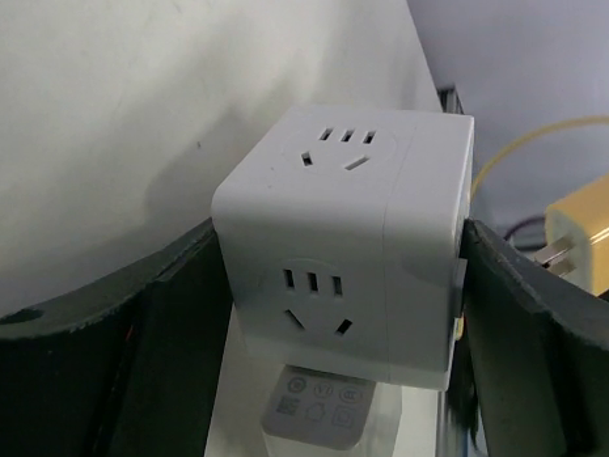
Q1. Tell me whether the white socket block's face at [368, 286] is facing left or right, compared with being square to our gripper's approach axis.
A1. Left.

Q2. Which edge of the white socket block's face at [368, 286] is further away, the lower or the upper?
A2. The lower edge.

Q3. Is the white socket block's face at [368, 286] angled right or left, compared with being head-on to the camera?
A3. Left.

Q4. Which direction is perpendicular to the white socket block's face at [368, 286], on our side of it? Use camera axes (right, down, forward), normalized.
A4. (-0.29, 0.59, -0.75)

